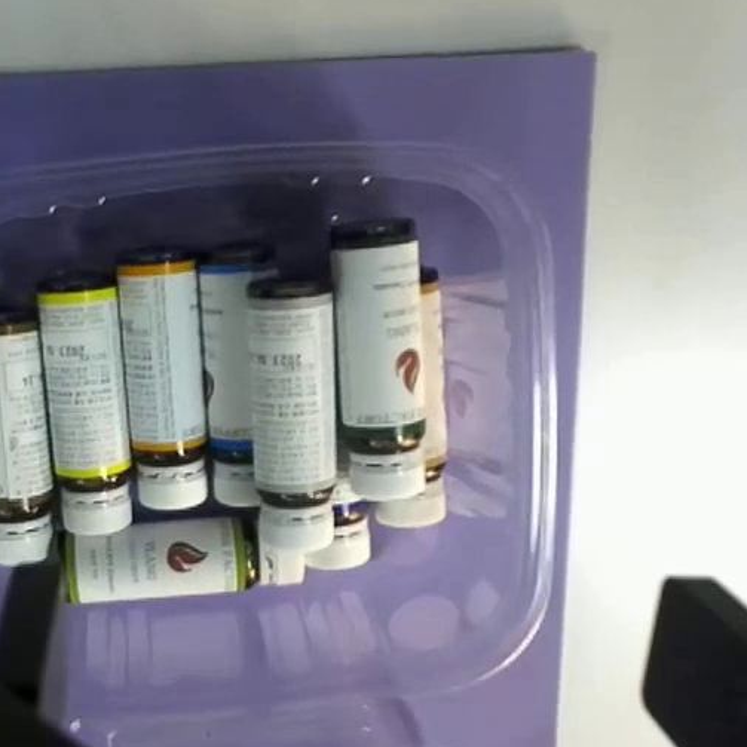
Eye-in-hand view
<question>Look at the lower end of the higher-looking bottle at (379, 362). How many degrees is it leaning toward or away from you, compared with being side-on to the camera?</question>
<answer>Away by 9°</answer>
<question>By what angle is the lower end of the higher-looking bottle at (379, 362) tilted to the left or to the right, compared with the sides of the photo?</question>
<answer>Right by 3°</answer>
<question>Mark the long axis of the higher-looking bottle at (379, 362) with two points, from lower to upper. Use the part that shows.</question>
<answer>(386, 500) and (373, 219)</answer>
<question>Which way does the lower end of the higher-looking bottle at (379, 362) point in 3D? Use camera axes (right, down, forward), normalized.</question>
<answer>[0.06, 0.98, 0.17]</answer>
